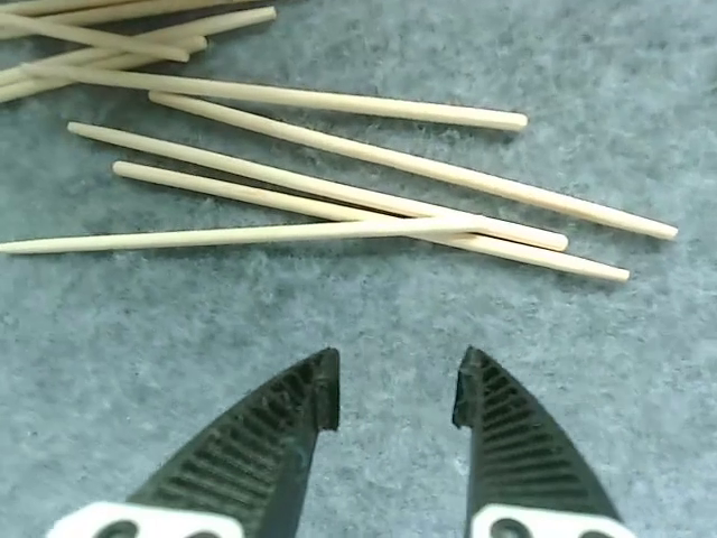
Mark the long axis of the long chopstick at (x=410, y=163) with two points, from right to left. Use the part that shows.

(x=676, y=233) and (x=150, y=94)

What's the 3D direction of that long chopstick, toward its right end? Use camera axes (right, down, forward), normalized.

(0.94, 0.29, -0.19)

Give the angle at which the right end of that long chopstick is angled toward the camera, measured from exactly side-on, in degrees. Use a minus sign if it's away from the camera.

11

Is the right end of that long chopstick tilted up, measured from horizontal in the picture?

no

